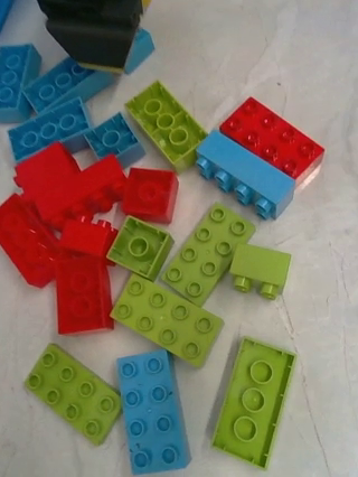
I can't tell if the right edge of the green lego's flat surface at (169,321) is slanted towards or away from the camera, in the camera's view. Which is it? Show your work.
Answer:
Normal (right, down, forward): x=-0.17, y=-0.26, z=-0.95
Result: towards
